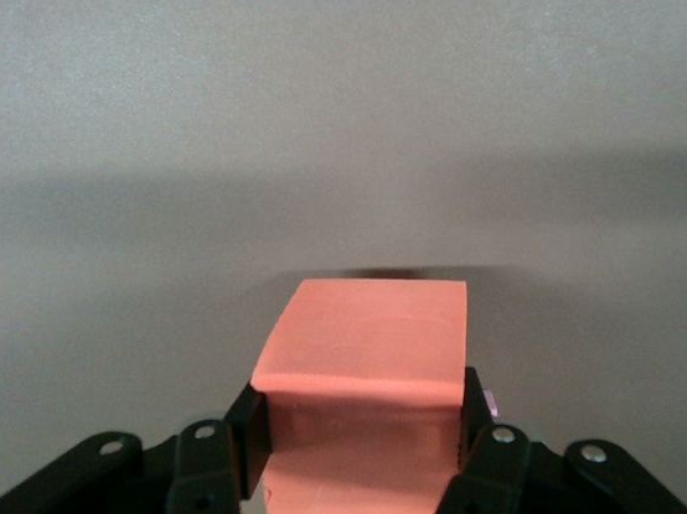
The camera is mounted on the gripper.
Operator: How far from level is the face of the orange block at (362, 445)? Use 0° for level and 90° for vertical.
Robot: 7°.
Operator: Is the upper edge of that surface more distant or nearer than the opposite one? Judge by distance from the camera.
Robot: Nearer.
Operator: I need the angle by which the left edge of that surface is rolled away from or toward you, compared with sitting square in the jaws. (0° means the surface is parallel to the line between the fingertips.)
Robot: Away by 5°.
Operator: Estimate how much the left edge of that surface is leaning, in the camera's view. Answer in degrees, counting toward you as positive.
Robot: -11
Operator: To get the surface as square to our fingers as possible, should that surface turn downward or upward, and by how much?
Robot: Turn it up by 12°.
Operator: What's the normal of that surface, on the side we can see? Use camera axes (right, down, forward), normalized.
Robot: x=-0.19, y=0.37, z=-0.91
